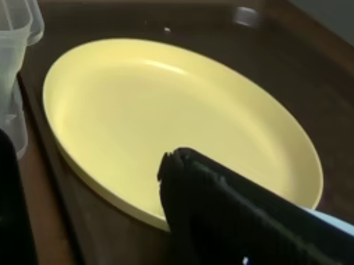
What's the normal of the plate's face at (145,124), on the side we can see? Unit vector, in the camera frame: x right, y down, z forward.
x=0.35, y=-0.69, z=-0.64
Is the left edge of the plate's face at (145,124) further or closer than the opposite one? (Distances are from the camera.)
closer
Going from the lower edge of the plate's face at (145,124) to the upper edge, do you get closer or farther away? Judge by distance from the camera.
farther away
